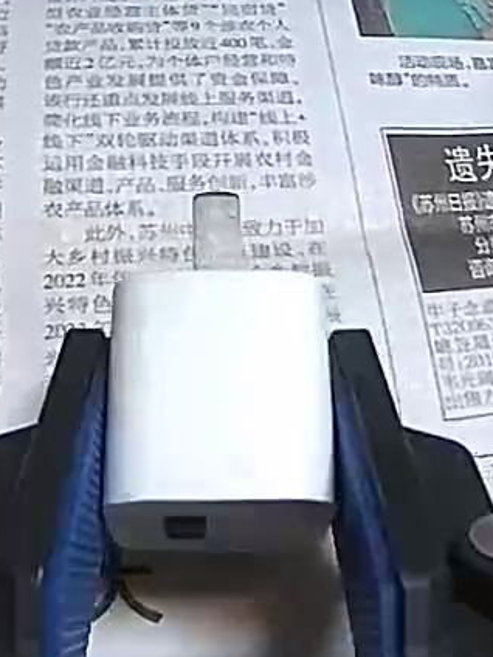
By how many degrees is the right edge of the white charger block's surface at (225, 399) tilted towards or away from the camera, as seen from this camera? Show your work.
Normal (right, down, forward): (0.12, -0.35, -0.93)
Result: away by 6°
